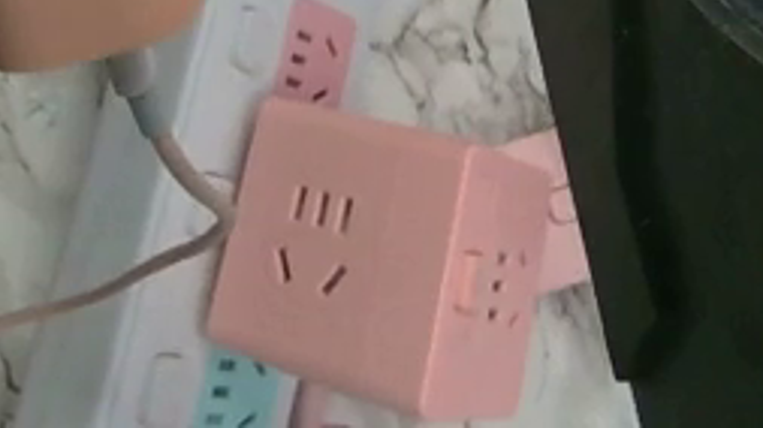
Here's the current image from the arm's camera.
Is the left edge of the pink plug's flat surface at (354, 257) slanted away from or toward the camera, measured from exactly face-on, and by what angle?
28° away
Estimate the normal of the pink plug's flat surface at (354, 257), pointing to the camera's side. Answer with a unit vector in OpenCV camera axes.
(-0.46, -0.11, -0.88)
